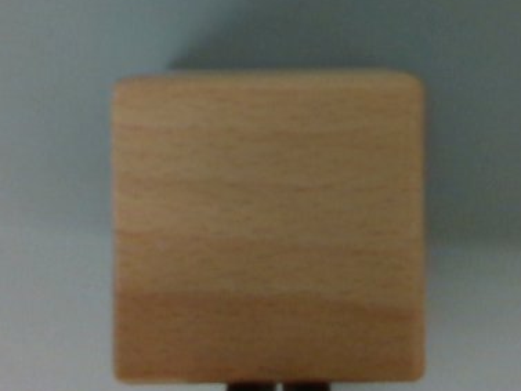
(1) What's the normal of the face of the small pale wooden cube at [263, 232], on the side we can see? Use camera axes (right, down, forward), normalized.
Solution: x=-0.07, y=0.15, z=-0.99
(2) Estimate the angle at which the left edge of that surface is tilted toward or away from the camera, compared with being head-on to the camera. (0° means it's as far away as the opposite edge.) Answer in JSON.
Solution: {"direction": "away", "degrees": 4}
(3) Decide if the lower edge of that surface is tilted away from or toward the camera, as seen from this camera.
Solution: away
